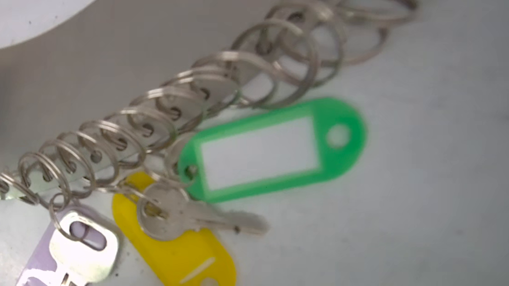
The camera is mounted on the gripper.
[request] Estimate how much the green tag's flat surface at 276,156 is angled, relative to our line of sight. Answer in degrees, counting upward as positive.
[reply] 2
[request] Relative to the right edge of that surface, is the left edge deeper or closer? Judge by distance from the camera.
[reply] Closer.
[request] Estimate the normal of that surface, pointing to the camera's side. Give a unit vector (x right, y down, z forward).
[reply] x=0.19, y=-0.07, z=-0.98
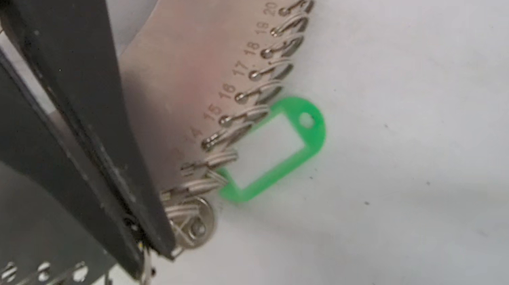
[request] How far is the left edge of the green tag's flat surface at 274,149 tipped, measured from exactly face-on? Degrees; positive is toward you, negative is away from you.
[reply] 5
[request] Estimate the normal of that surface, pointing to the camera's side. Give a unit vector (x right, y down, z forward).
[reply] x=0.04, y=-0.17, z=-0.98
